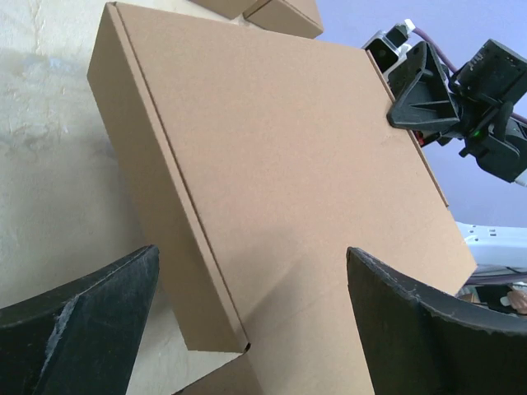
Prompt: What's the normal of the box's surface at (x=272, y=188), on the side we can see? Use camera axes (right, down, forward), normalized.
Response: x=0.55, y=-0.36, z=-0.76

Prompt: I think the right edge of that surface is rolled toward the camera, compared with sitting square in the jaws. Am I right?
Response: No.

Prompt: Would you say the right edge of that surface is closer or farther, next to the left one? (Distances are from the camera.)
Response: Farther.

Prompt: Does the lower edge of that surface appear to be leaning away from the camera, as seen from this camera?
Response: No.

